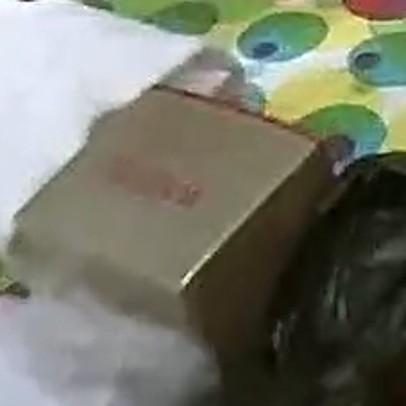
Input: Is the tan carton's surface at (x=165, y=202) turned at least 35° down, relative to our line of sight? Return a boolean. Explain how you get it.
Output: Normal (right, down, forward): x=-0.25, y=-0.69, z=-0.68
Result: false
